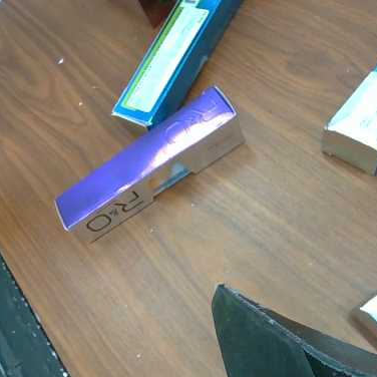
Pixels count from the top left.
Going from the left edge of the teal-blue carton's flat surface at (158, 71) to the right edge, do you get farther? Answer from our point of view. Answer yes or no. No
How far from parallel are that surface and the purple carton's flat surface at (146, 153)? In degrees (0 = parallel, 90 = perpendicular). 1 degree
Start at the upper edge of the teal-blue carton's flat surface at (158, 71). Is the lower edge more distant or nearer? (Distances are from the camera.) Nearer
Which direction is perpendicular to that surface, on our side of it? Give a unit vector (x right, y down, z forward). (-0.27, -0.39, -0.88)
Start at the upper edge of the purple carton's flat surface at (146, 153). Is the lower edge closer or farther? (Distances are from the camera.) Closer
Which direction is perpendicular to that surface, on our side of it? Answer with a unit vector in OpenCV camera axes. (-0.26, -0.40, -0.88)
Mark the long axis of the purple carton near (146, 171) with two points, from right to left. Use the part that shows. (233, 109) and (66, 229)
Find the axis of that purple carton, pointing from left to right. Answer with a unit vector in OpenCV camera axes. (0.83, -0.56, -0.02)
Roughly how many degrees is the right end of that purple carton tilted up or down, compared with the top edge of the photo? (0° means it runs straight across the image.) Up by 36 degrees
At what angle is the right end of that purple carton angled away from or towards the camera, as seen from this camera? Towards by 5 degrees
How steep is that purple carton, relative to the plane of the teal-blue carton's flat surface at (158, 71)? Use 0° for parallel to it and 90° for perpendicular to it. 1 degree
